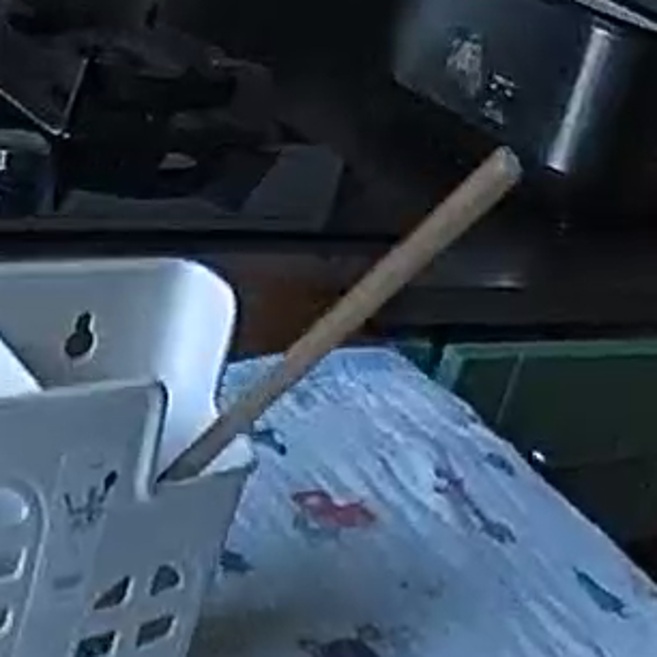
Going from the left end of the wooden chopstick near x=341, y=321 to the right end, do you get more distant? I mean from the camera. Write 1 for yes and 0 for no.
0

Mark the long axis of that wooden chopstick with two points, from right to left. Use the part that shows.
x=516, y=157 and x=163, y=485

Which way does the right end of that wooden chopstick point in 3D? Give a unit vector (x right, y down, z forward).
[0.68, -0.63, -0.38]

